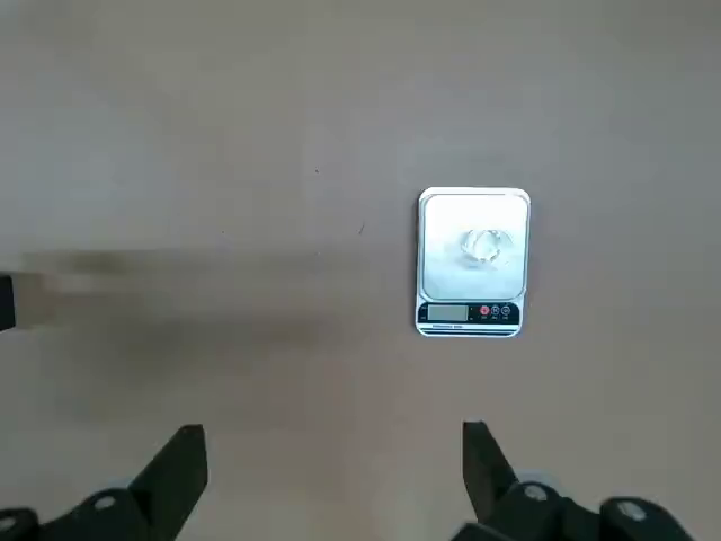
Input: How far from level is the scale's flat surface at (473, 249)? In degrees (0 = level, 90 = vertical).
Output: 1°
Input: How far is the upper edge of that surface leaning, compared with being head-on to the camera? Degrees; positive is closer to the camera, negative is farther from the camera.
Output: 7
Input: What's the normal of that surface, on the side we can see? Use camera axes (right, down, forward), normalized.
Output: (-0.03, 0.16, -0.99)
